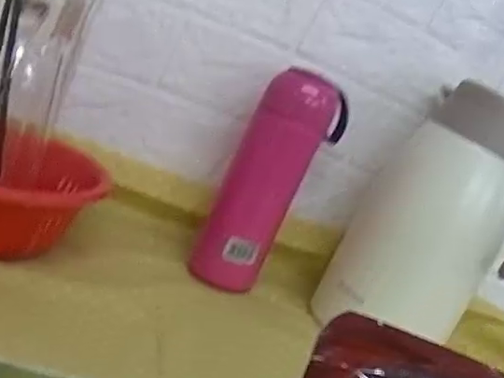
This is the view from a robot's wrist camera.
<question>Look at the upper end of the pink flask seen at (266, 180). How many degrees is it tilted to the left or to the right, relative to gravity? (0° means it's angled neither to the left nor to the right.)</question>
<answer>Right by 1 deg.</answer>
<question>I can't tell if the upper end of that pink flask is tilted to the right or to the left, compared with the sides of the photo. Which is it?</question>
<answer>Right.</answer>
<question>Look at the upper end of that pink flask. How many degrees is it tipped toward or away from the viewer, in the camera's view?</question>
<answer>Toward by 5 deg.</answer>
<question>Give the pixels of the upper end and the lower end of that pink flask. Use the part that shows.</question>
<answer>(320, 76) and (215, 286)</answer>
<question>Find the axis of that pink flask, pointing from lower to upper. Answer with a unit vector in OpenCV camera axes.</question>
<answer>(0.42, -0.90, -0.10)</answer>
